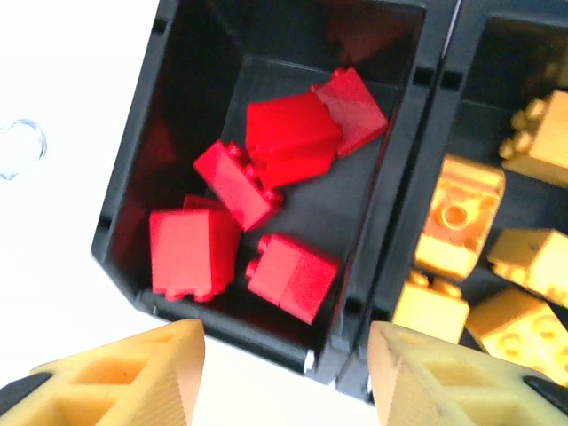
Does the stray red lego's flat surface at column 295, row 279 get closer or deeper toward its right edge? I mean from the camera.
Closer.
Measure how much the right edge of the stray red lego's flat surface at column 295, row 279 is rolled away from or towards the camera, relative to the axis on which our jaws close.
12 deg towards.
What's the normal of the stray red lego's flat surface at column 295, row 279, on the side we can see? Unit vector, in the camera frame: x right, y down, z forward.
x=-0.22, y=-0.04, z=-0.97
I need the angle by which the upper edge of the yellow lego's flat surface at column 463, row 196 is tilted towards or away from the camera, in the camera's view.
7 deg away.
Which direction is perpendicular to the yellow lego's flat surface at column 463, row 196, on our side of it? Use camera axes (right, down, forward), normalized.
x=-0.25, y=-0.08, z=-0.97
